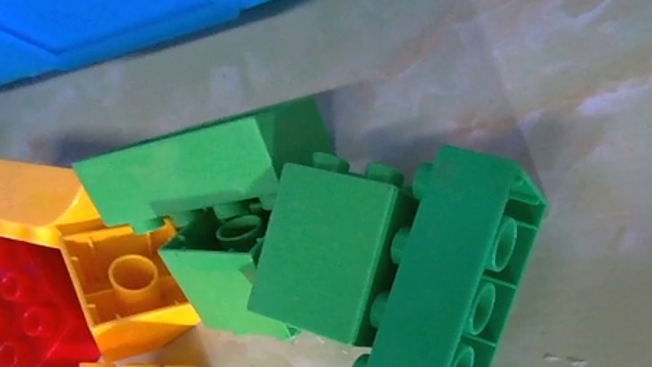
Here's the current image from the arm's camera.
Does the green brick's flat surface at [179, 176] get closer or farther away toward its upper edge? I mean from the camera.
closer
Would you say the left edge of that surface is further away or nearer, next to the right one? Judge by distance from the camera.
further away
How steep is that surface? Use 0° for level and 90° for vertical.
30 degrees
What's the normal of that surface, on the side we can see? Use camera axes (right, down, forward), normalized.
(-0.46, 0.24, -0.86)
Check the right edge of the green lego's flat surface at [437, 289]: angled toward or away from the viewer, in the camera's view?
toward
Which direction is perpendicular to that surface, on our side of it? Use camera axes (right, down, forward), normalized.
(-0.54, -0.28, -0.79)
